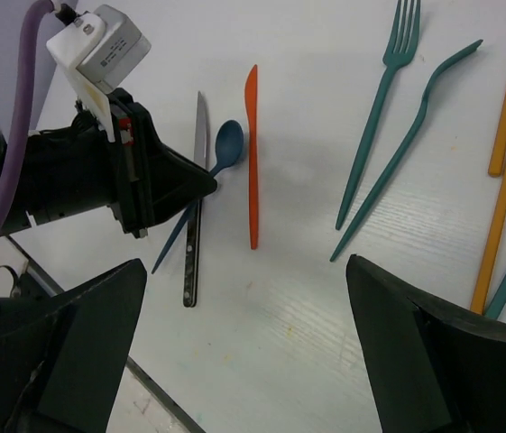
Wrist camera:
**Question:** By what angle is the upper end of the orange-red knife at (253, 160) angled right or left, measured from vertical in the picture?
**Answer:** 1 degree left

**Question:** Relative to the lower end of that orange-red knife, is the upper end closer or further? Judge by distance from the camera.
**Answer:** further

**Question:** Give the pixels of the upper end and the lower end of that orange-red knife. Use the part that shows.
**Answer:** (251, 65) and (254, 249)

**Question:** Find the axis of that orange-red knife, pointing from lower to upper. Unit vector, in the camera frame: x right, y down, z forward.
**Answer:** (-0.02, -0.96, 0.27)

